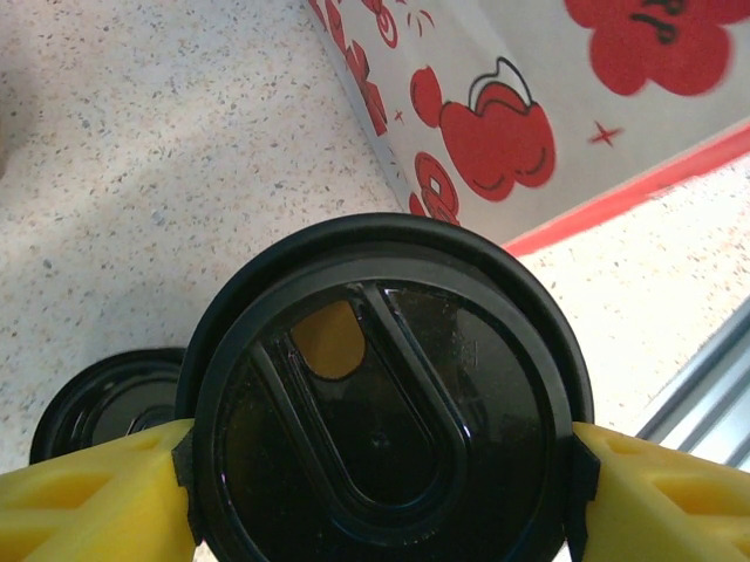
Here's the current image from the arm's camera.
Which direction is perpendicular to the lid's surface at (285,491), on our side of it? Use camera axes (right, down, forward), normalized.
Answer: (0.02, -0.01, -1.00)
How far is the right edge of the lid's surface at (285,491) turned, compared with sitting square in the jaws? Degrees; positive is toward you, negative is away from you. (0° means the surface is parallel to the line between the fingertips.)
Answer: -2
